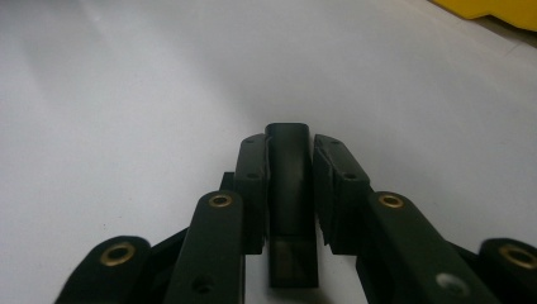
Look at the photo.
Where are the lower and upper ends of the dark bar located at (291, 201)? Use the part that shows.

(293, 286) and (289, 123)

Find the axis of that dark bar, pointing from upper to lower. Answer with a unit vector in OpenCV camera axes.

x=-0.01, y=0.90, z=-0.43

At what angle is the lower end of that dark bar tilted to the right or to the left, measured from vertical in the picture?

2° right

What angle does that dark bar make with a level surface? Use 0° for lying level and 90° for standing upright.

4°

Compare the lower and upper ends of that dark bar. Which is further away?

Upper

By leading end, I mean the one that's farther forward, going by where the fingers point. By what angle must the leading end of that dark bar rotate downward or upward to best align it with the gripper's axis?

Turn it 46° down

